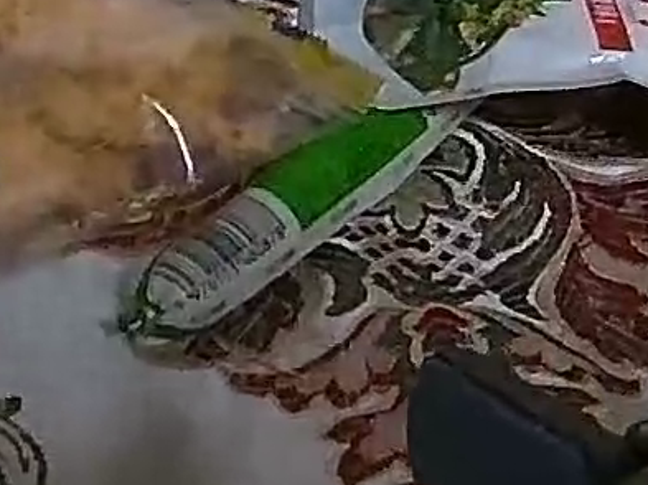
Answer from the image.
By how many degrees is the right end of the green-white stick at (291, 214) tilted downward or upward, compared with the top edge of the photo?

up by 36 deg

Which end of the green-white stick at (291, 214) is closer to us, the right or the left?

left

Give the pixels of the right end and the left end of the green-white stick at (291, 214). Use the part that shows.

(453, 92) and (126, 331)

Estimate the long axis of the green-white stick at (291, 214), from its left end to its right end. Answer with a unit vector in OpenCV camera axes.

(0.67, -0.51, 0.54)

